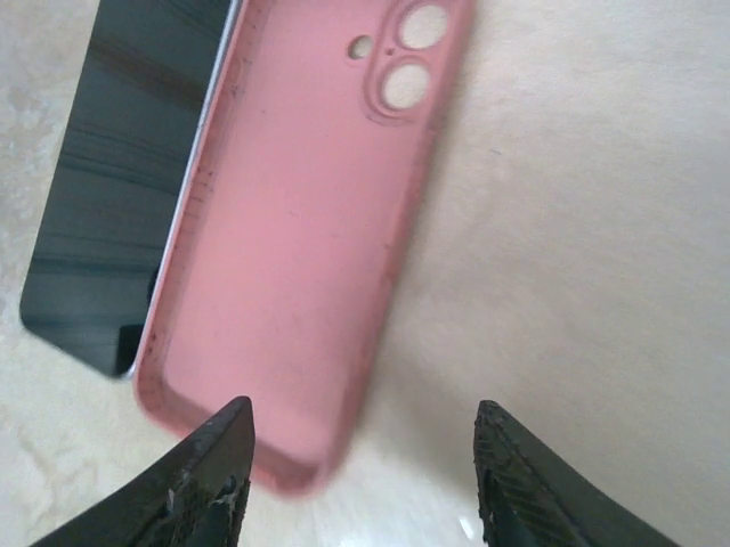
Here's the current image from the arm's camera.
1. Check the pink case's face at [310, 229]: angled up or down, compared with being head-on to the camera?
up
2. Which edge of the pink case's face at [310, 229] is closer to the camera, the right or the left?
right
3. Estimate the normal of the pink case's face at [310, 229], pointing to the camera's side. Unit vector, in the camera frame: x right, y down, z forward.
(-0.36, -0.11, -0.93)
